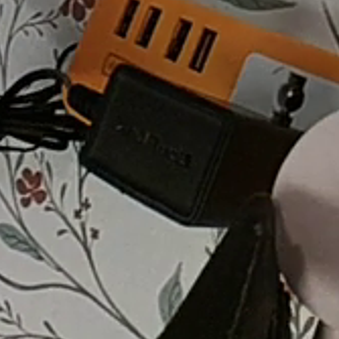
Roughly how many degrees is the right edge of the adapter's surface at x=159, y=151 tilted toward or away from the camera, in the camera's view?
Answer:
34° toward
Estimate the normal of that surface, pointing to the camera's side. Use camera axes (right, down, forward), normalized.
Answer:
(-0.55, -0.09, -0.83)
